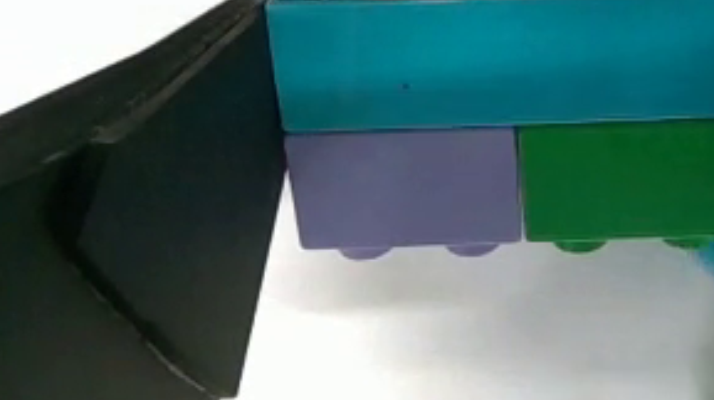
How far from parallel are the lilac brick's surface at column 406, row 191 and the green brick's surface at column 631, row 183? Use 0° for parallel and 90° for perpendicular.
1°
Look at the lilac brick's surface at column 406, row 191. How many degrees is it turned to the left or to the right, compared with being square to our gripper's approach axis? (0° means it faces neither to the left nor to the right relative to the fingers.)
to the right by 2°
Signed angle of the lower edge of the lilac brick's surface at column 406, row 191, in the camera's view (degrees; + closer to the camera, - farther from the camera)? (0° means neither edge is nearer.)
-36
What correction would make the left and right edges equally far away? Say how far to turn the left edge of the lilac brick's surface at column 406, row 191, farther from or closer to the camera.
turn it closer to the camera by 8°
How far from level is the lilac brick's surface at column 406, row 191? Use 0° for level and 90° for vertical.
5°
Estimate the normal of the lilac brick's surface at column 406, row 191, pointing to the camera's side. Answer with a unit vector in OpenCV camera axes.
[-0.15, 0.59, -0.79]
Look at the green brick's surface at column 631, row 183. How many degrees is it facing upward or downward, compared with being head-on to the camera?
downward by 35°
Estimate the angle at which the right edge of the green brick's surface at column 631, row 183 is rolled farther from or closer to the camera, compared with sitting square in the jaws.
farther from the camera by 1°
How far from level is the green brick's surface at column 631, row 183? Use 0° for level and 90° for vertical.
4°
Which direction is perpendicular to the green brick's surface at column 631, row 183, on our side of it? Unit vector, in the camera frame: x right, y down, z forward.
[-0.17, 0.58, -0.79]
